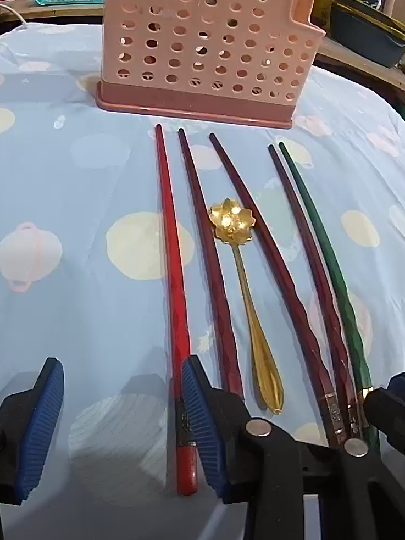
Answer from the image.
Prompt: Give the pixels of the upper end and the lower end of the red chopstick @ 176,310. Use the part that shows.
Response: 158,124 and 183,495

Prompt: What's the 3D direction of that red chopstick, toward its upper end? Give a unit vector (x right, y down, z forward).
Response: (-0.11, -0.82, 0.56)

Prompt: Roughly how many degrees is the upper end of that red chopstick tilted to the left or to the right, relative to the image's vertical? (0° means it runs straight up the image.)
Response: Left by 4 degrees

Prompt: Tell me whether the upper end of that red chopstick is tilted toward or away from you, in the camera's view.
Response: Away

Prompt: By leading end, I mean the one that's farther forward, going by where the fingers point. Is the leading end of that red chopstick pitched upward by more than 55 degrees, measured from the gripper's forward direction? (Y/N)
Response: N

